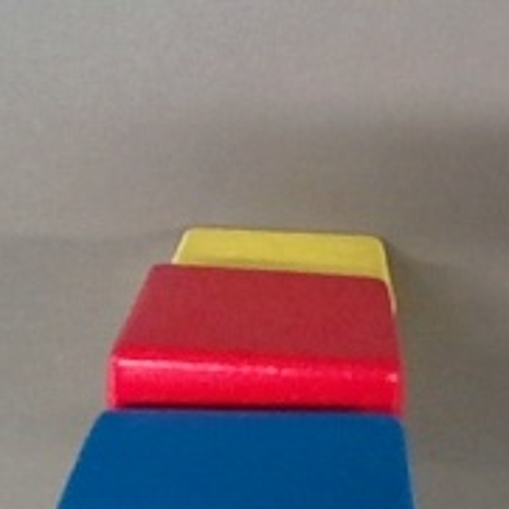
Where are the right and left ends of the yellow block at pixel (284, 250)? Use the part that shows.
(394, 256) and (173, 245)
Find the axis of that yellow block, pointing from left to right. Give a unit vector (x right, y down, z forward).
[1.00, 0.05, -0.01]
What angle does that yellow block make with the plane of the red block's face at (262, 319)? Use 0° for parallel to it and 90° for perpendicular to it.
1°.
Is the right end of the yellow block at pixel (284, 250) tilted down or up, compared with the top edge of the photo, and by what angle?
Down by 3°.
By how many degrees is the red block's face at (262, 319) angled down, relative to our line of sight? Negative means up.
-71
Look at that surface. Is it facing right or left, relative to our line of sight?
Right.
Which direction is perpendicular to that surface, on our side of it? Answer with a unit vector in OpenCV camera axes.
[0.07, -0.96, -0.26]
